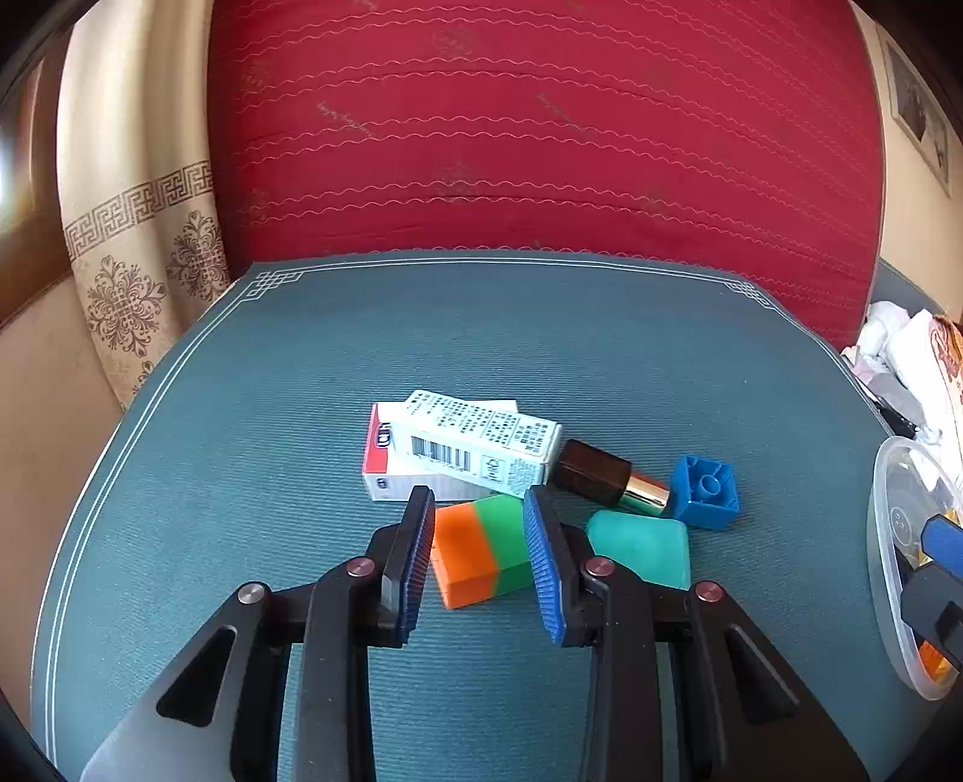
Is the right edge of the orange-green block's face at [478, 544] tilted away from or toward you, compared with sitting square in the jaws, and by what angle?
0 deg
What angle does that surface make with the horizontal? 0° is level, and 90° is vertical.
4 deg
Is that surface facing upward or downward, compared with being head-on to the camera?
upward
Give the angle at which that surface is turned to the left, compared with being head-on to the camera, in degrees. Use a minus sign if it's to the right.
-2
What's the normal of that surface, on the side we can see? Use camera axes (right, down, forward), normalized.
x=0.03, y=-0.72, z=-0.69
